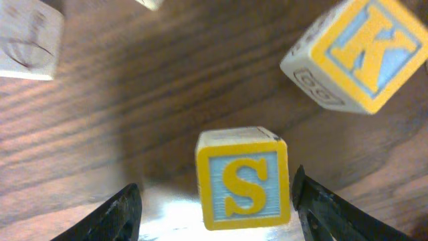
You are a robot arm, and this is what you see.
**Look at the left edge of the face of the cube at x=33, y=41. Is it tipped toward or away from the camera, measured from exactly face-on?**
toward the camera

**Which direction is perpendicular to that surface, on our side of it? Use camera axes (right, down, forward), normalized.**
(0.97, 0.25, 0.05)

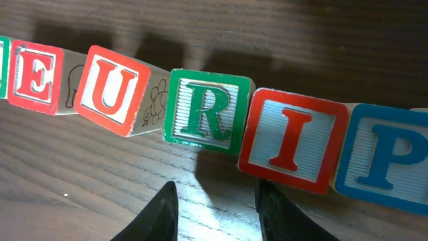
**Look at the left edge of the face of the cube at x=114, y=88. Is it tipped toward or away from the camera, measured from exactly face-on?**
away from the camera

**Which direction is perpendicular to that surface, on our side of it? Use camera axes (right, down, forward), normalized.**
(-0.22, 0.06, -0.97)

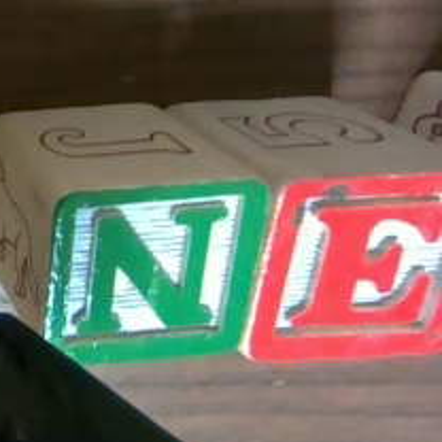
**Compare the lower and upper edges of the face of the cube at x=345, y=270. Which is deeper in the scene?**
the lower edge

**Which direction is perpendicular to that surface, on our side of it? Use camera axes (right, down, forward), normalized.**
(0.51, 0.45, -0.73)

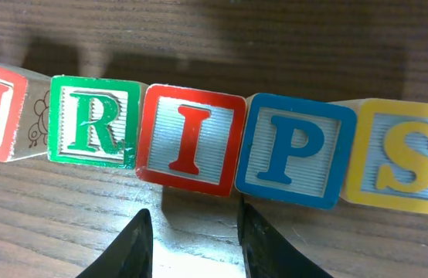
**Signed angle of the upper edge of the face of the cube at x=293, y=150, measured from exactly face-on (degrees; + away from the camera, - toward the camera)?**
-8

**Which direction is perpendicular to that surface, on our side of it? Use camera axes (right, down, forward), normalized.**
(-0.04, 0.09, -1.00)

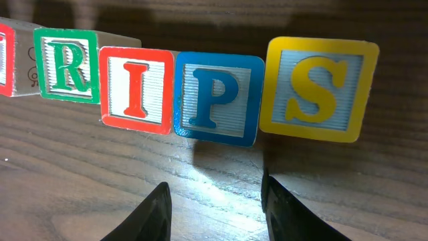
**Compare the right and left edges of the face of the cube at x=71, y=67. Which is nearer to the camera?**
the right edge

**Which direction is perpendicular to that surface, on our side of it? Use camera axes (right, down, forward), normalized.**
(-0.23, 0.23, -0.95)

